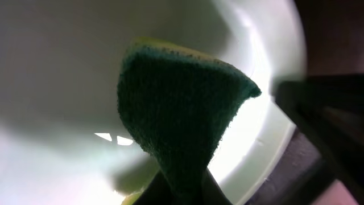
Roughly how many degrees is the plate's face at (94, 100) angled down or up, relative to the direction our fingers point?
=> 1° down
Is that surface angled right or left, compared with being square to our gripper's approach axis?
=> right
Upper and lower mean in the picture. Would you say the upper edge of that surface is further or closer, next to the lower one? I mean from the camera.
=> closer
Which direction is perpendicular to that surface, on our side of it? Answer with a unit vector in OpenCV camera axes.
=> x=0.36, y=0.43, z=-0.83
